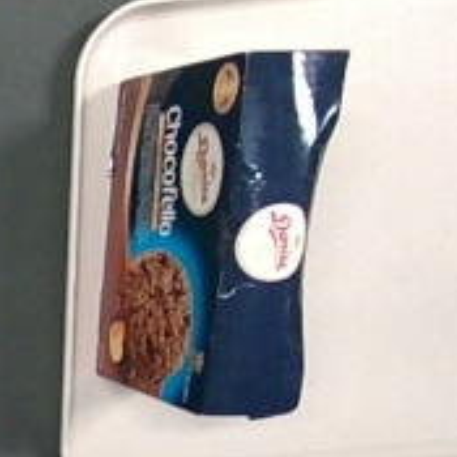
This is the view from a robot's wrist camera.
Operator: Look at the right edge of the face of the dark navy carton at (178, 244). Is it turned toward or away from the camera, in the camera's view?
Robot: toward the camera
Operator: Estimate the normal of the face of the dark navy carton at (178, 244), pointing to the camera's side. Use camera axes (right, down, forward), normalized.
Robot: (-0.85, 0.00, -0.52)
